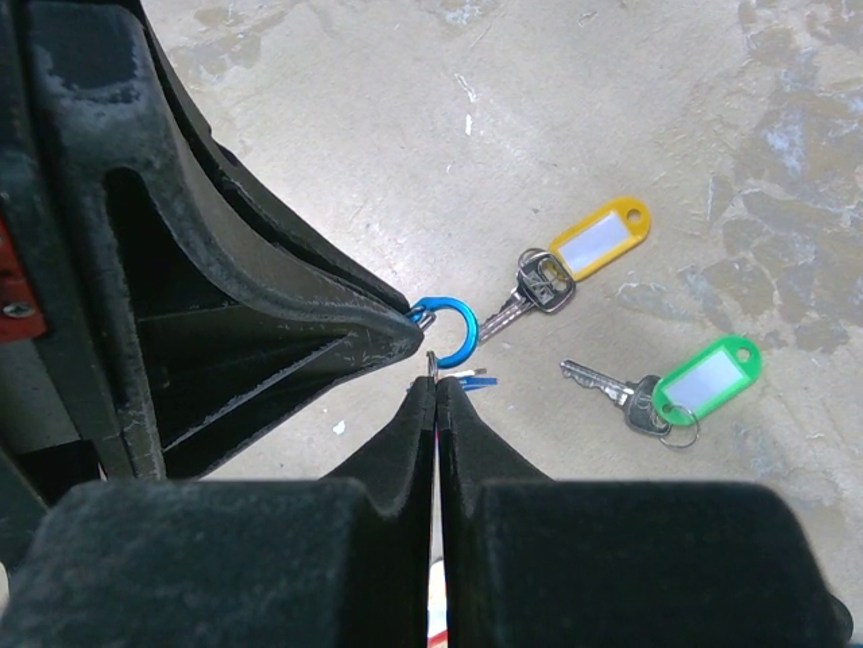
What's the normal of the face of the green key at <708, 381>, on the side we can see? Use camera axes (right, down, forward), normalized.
x=-0.17, y=-0.12, z=-0.98
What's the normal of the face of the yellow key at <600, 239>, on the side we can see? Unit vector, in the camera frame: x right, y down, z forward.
x=-0.17, y=-0.02, z=-0.99
